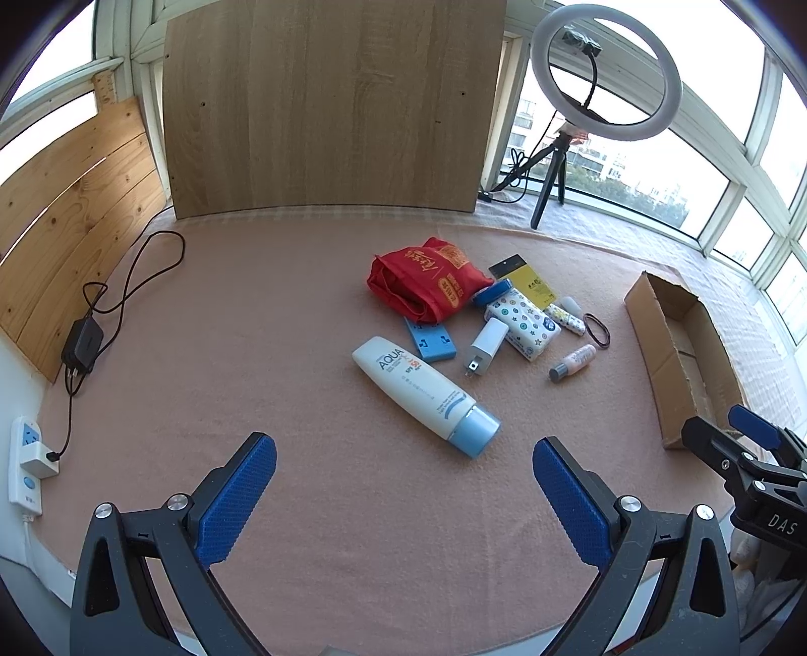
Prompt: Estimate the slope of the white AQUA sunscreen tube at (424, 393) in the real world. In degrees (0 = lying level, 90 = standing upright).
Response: 2°

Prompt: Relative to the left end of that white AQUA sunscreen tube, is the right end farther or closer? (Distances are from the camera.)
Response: closer

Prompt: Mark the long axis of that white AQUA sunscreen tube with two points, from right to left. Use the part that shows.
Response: (487, 445) and (362, 340)

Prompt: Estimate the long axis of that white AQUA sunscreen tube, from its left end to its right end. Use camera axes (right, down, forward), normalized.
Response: [0.72, 0.56, -0.42]

